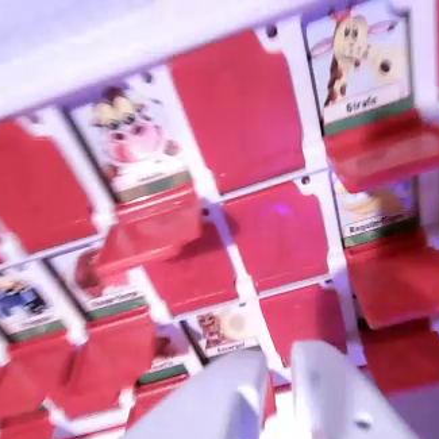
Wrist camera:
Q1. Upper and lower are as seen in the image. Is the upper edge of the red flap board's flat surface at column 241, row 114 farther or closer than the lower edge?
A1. Closer

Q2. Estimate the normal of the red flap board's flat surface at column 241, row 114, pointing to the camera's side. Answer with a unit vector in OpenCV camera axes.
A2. [0.05, 0.49, -0.87]

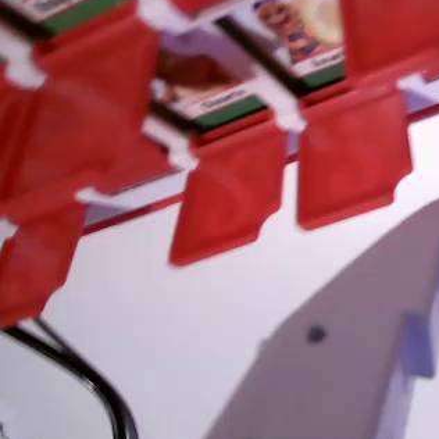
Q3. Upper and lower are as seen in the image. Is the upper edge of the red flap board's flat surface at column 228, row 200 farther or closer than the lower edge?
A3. Farther

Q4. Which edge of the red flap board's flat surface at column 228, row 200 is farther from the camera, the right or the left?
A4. Left

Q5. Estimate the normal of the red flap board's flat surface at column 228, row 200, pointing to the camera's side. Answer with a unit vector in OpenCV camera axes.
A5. [-0.54, -0.46, -0.70]

